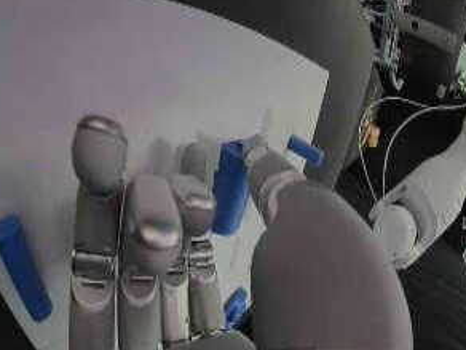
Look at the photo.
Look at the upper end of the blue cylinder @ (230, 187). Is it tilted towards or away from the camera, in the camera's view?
Towards.
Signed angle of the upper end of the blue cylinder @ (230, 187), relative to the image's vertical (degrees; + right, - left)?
2
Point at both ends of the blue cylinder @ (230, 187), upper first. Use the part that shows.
(231, 140) and (228, 234)
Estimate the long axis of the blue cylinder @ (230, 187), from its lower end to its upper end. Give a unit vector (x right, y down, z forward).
[0.04, -0.89, -0.46]
